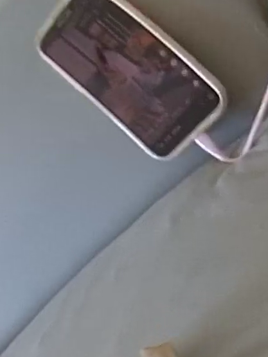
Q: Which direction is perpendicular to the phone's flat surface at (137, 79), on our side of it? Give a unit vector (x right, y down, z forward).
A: x=-0.42, y=0.27, z=-0.86
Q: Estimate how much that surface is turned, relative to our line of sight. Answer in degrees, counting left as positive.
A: 25
